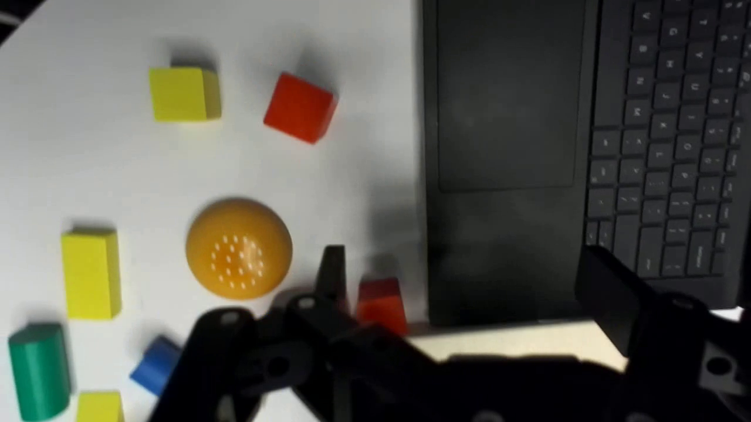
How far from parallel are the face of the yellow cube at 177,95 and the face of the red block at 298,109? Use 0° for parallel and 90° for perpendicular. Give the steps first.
Normal (right, down, forward): x=0.09, y=0.23, z=-0.97
Other normal: x=0.05, y=0.19, z=-0.98
Result: 3 degrees.
